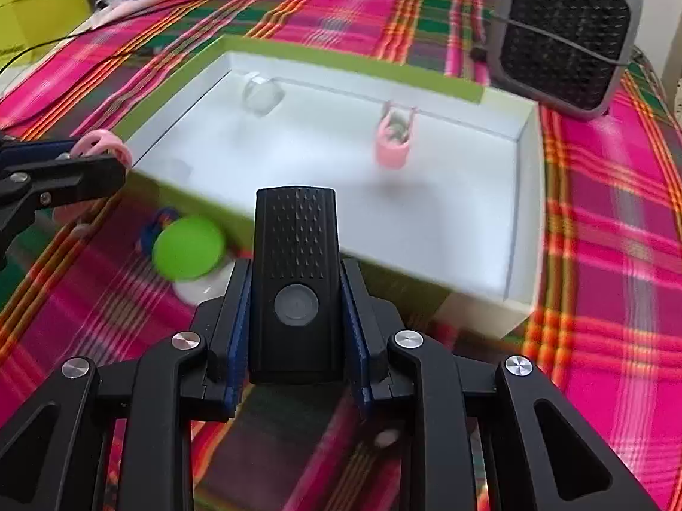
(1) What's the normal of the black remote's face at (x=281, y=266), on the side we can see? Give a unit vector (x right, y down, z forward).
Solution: [0.08, -0.35, -0.93]
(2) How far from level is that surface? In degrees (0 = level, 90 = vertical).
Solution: 9°
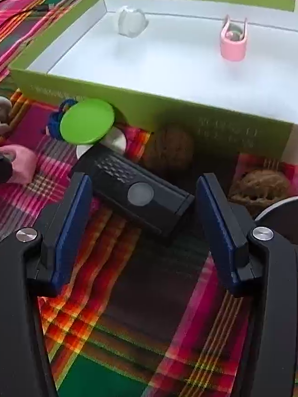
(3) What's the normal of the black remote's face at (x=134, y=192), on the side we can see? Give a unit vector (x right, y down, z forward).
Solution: [-0.10, -0.38, -0.92]
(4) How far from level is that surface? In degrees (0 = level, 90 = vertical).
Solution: 4°
